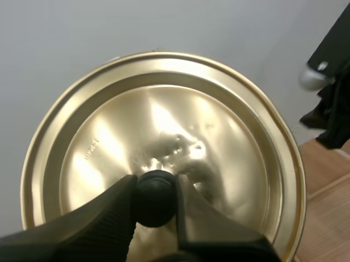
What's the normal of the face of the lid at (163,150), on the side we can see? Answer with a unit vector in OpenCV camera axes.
(-0.08, -0.08, -0.99)
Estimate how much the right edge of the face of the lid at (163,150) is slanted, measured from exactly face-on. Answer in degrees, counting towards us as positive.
8
